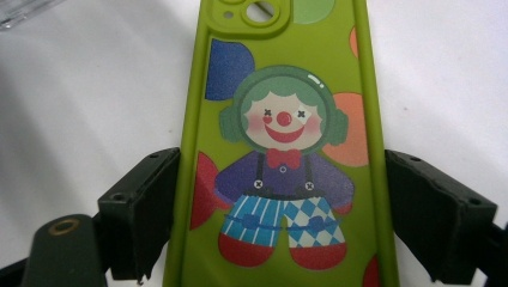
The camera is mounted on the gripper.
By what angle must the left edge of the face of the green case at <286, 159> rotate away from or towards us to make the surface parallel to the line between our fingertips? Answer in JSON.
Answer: {"turn": "towards", "degrees": 1}
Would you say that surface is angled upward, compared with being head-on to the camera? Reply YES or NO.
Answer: YES
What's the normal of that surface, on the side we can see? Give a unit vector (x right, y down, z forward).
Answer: [-0.01, -0.33, -0.95]
